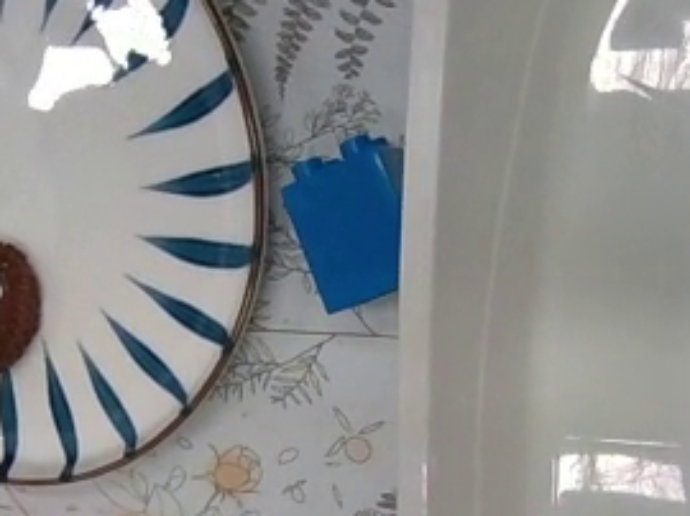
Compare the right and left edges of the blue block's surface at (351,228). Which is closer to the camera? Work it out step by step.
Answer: Normal (right, down, forward): x=-0.33, y=0.08, z=-0.94
Result: the right edge
